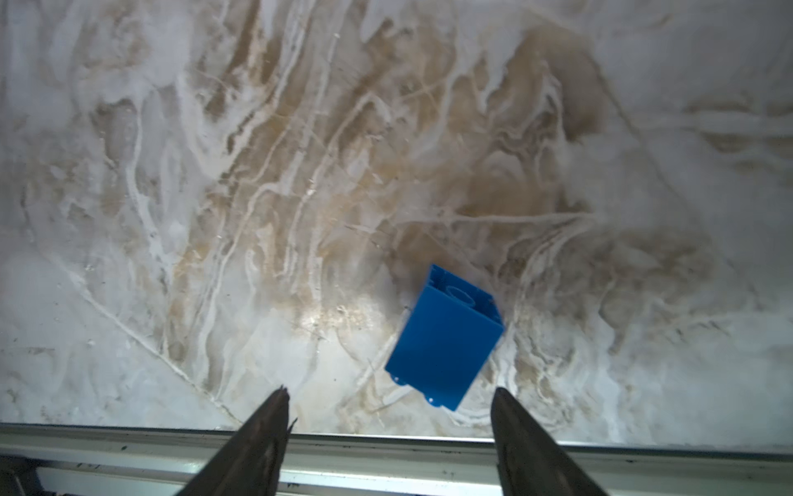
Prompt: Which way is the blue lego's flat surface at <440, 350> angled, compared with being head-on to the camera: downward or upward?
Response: down

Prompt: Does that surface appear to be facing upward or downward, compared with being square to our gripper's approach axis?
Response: up

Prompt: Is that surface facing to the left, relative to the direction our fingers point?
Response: yep

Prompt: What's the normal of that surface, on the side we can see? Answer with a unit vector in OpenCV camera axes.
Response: (-0.17, 0.19, -0.97)

